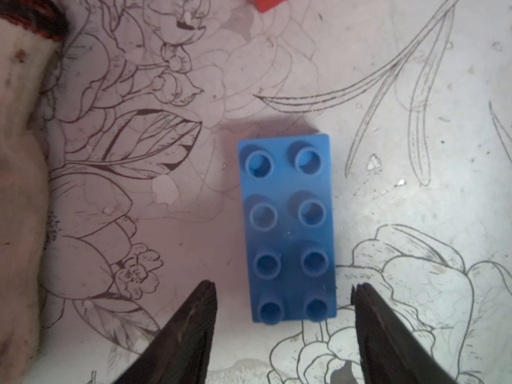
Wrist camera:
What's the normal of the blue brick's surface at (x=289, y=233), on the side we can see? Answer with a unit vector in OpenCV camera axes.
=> [-0.14, 0.25, -0.96]
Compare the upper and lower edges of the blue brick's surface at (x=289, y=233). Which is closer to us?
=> the upper edge
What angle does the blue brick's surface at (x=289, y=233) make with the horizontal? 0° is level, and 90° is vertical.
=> 1°
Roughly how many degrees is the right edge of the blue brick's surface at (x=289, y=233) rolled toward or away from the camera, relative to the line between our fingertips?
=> toward the camera by 1°
